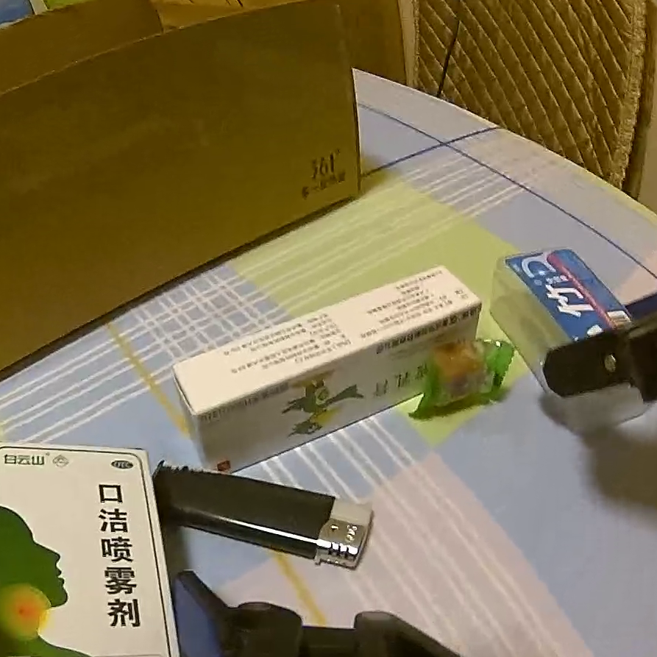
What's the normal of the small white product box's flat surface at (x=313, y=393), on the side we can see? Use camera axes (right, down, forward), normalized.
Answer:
[0.49, 0.52, -0.70]
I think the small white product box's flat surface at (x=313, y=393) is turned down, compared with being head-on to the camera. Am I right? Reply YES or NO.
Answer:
YES
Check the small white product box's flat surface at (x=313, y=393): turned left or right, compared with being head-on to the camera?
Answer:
Right.
